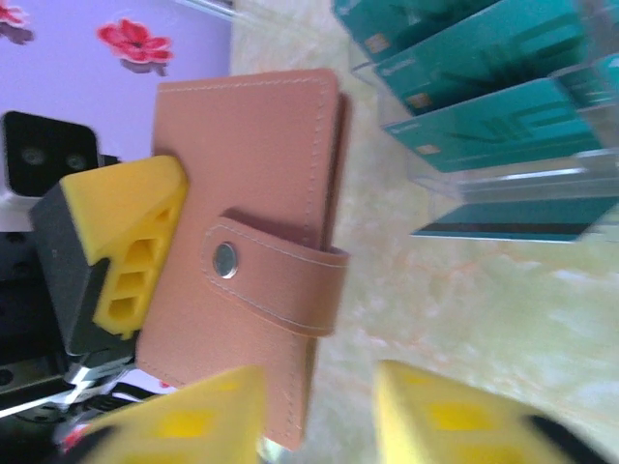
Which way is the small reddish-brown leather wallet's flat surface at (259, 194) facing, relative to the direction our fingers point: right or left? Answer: left
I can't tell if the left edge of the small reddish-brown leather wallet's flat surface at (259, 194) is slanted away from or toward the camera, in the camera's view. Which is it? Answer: away from the camera
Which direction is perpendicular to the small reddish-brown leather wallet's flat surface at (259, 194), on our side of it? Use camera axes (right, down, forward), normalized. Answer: (-0.56, 0.03, -0.83)
